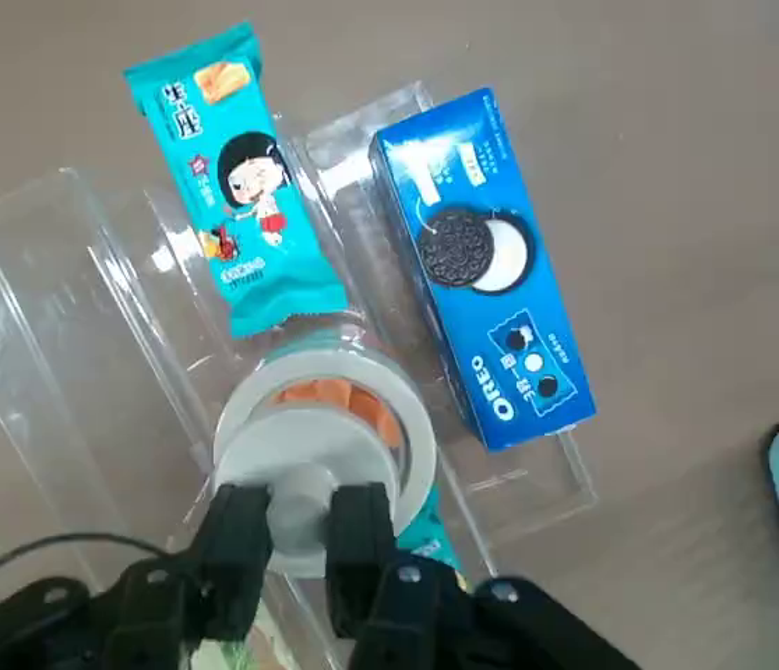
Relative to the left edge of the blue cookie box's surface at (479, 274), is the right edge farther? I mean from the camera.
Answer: Yes.
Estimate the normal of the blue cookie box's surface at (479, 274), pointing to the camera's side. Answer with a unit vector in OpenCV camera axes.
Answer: [0.08, 0.14, -0.99]
